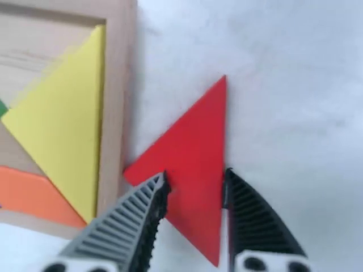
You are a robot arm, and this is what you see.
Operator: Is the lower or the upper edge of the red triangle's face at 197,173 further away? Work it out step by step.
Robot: Normal (right, down, forward): [-0.19, 0.26, -0.95]
Result: The lower edge
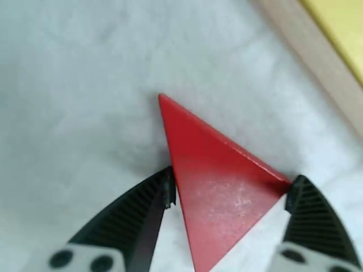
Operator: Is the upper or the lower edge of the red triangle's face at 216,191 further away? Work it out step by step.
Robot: Normal (right, down, forward): [-0.08, 0.32, -0.94]
Result: The lower edge
